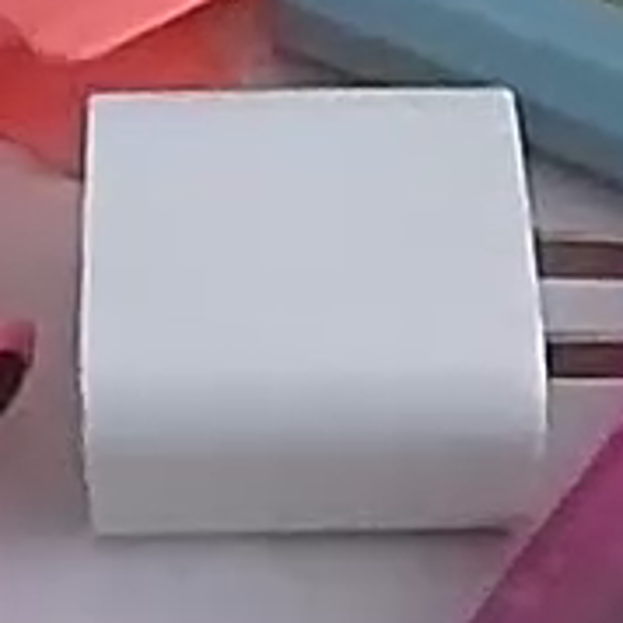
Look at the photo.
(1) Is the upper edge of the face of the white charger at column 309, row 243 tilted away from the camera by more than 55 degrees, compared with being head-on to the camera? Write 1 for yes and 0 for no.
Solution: 0
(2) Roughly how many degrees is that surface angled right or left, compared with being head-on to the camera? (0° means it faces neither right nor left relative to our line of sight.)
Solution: 2 degrees right
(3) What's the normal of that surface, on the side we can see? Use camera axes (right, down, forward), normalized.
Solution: [0.03, -0.58, -0.82]
